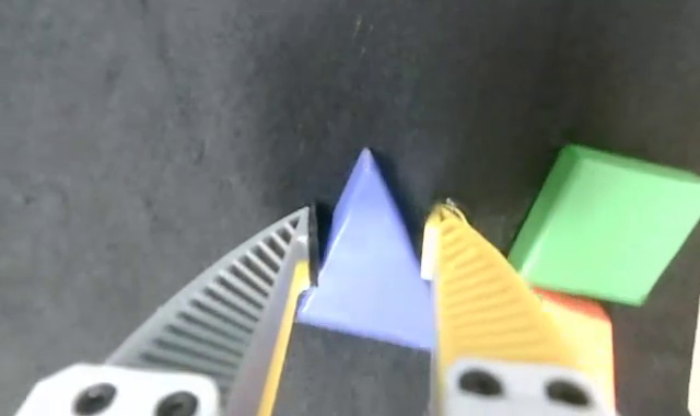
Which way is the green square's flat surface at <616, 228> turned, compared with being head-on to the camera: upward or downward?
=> down
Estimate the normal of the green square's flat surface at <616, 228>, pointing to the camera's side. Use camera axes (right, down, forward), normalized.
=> [0.02, 0.56, -0.83]
